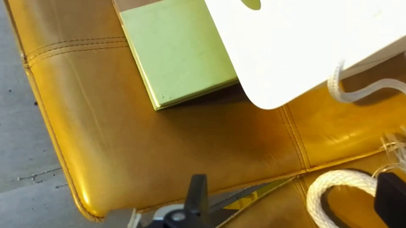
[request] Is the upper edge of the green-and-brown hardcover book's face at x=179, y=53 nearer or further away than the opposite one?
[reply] further away
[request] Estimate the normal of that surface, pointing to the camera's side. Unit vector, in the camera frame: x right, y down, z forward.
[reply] (0.05, -0.22, -0.97)
